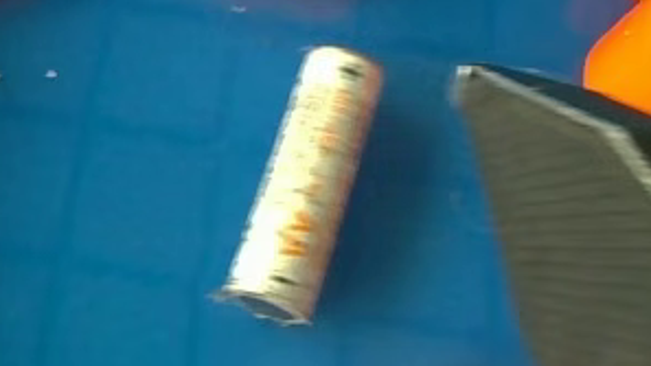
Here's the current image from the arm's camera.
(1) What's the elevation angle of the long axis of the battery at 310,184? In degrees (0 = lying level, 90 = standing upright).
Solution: 1°
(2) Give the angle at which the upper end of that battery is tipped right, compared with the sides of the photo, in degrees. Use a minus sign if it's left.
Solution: 18
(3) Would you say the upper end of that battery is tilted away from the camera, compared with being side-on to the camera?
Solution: Yes
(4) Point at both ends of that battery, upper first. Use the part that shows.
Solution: 352,52 and 266,318
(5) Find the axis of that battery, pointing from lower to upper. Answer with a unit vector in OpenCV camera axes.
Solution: x=0.28, y=-0.87, z=0.41
